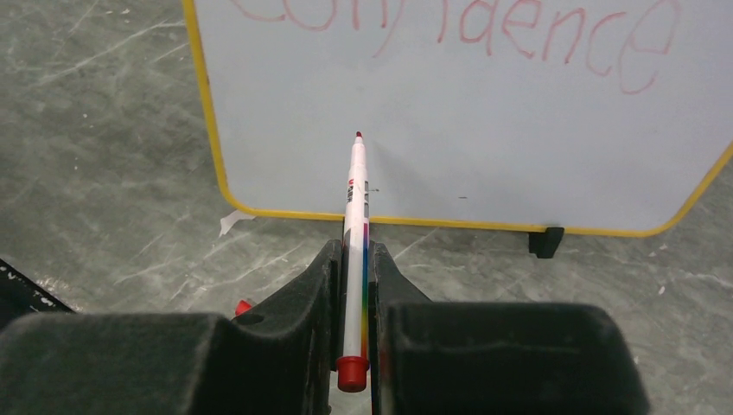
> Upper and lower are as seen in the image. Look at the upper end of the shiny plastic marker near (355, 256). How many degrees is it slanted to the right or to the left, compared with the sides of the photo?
right by 2 degrees
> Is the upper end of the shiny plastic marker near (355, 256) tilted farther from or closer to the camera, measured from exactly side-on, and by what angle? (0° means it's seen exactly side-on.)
farther by 48 degrees
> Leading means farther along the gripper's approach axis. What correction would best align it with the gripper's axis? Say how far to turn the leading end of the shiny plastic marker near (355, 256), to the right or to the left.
turn it right by 1 degree
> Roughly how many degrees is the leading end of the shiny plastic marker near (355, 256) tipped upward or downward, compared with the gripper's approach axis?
down by 10 degrees
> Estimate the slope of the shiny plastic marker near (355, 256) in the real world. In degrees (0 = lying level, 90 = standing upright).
37 degrees
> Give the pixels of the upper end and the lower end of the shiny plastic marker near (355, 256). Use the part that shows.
(359, 132) and (352, 392)
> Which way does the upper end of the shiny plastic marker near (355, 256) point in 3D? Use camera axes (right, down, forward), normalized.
[0.00, -0.64, 0.76]
